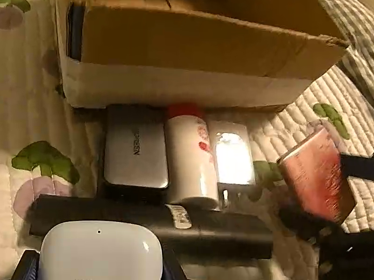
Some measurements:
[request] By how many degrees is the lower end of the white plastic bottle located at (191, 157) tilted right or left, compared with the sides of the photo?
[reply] 8° right
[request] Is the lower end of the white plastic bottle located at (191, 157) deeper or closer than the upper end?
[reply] closer
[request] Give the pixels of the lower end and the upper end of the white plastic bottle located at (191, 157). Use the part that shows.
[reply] (197, 211) and (182, 103)
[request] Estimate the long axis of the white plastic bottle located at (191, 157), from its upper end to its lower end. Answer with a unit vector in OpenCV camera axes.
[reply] x=0.12, y=0.86, z=-0.50
